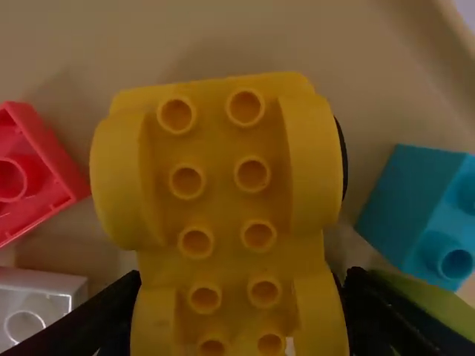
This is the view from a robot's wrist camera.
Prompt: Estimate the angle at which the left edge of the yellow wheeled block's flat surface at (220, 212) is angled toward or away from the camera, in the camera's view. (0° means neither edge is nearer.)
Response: 4 degrees away

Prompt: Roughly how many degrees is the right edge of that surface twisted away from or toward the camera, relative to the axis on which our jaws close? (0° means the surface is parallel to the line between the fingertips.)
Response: 1 degree away

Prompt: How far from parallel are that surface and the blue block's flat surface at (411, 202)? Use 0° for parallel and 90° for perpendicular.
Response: 83 degrees

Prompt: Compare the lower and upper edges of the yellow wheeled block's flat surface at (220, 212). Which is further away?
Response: lower

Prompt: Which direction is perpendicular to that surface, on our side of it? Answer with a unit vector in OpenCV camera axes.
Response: x=-0.01, y=0.18, z=-0.98

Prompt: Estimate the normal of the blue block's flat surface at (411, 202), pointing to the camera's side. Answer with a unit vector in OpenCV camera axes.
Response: x=-0.91, y=-0.37, z=-0.18

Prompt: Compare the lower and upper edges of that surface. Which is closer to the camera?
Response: lower

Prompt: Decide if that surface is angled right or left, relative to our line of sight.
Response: left

